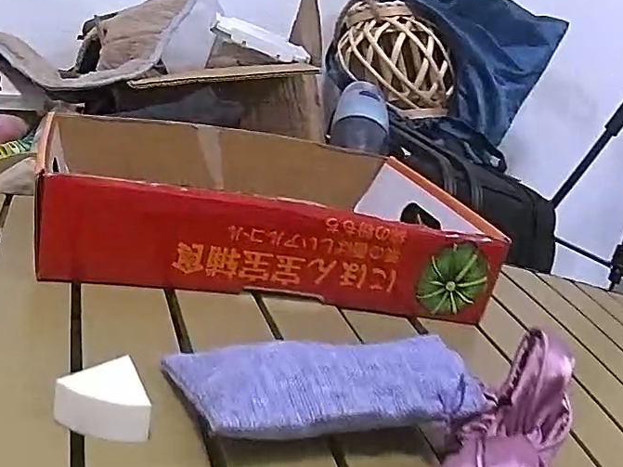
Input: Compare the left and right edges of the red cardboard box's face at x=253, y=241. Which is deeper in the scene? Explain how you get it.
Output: Normal (right, down, forward): x=0.28, y=0.37, z=-0.88
Result: the right edge
